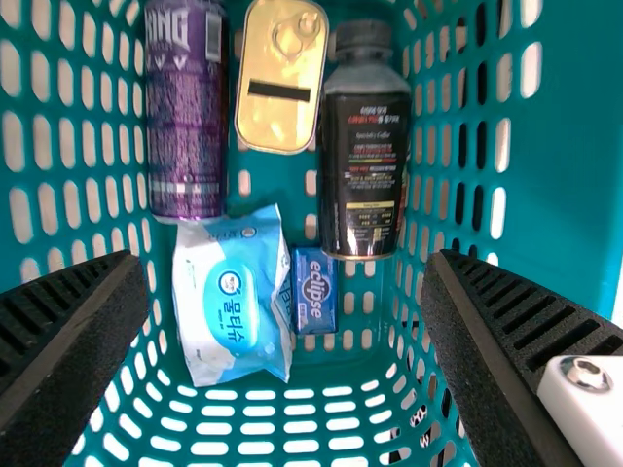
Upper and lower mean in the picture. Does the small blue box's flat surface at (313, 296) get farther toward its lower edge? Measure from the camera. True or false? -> true
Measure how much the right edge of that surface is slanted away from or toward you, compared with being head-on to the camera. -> 3° away from me
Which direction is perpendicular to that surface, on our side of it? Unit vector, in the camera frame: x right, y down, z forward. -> x=0.05, y=0.19, z=-0.98
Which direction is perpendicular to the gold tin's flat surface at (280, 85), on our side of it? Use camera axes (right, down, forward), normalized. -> x=0.06, y=0.19, z=-0.98
